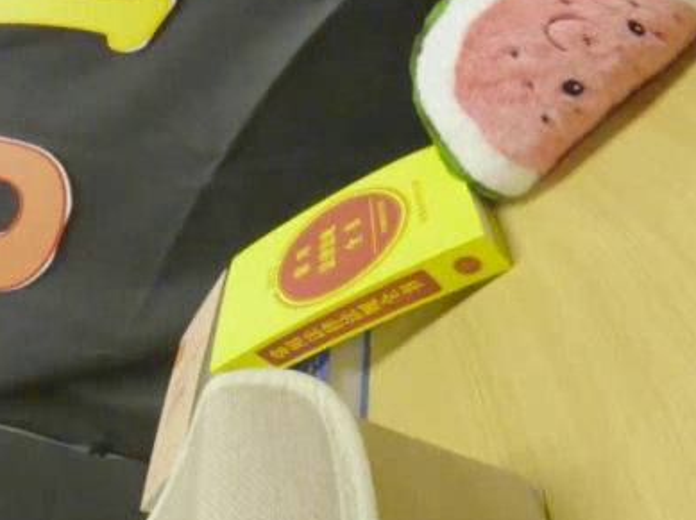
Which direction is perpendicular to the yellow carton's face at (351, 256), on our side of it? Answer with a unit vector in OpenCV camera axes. (-0.62, -0.57, -0.54)
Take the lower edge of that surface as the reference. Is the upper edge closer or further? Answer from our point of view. Further.
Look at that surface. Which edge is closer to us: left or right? The right edge.
